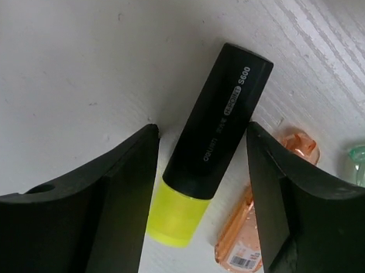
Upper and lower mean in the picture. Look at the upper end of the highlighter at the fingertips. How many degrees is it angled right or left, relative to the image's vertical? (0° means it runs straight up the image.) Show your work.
Ends: upper (249, 50); lower (161, 243)
Result: right by 25 deg
